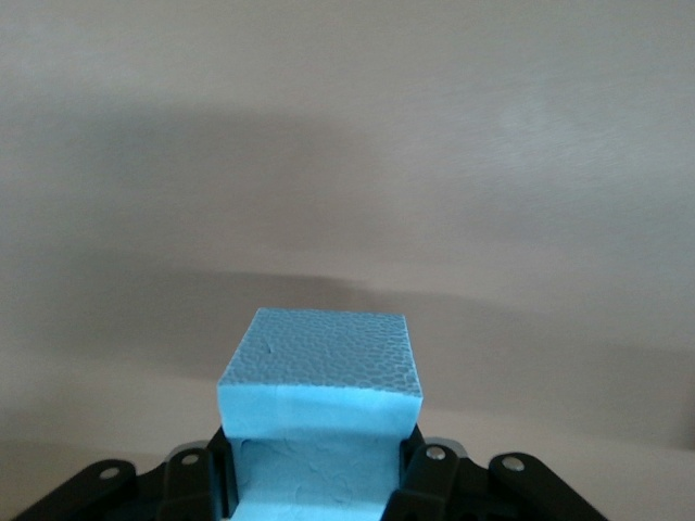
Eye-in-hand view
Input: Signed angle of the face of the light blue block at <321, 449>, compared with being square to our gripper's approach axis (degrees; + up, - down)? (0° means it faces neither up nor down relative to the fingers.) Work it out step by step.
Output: Normal (right, down, forward): (0.00, 0.22, -0.98)
Fingers: (0.00, -0.11, 0.99)
Result: -6
